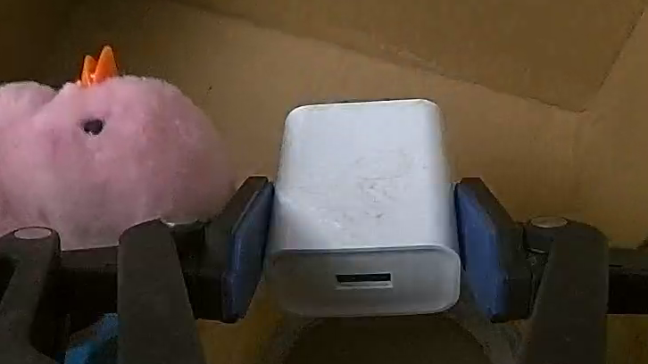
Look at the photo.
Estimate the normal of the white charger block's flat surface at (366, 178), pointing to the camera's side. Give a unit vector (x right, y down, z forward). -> x=-0.13, y=-0.71, z=-0.69
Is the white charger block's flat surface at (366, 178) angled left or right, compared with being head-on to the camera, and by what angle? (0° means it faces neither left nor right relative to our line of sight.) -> left by 8 degrees
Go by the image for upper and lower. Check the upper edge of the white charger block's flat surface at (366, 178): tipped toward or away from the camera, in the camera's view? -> away from the camera
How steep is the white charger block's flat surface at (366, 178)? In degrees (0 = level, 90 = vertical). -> 21 degrees
